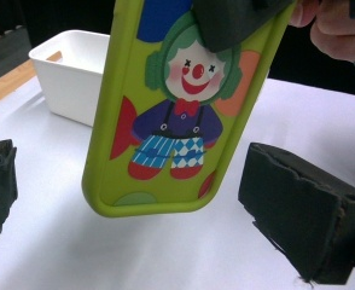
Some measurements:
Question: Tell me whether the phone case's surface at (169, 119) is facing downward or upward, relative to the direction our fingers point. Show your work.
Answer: Normal (right, down, forward): x=0.54, y=0.42, z=-0.73
Fingers: x=-0.25, y=-0.32, z=0.91
Result: downward

